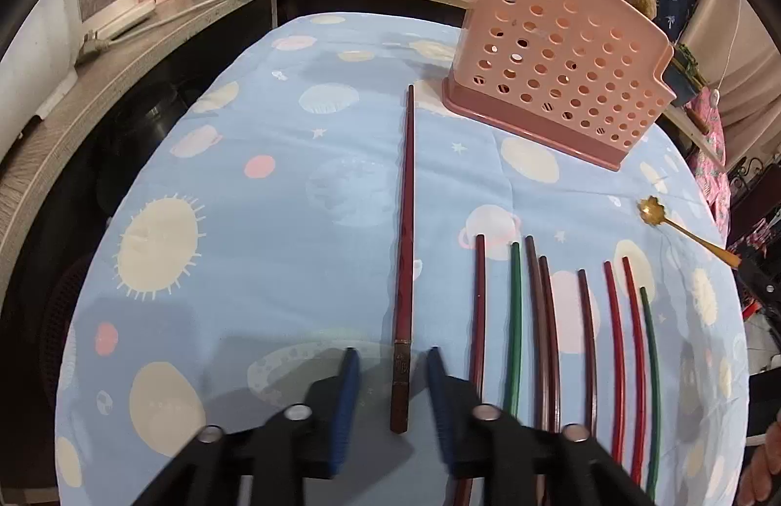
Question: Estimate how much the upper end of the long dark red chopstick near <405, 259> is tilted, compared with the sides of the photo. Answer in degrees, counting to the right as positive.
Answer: 2

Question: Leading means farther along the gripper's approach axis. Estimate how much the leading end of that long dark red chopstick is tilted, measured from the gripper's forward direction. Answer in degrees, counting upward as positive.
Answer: 51

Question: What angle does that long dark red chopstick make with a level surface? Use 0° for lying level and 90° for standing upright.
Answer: 0°

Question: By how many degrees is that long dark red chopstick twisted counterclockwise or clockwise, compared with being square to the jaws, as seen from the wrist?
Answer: CW by 4°

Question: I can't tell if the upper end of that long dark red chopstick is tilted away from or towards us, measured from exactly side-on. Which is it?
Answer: Away

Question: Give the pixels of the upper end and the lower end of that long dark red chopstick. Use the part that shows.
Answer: <409, 85> and <398, 433>

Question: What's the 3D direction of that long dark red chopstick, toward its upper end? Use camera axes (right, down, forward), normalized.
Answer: x=0.05, y=-0.88, z=0.47

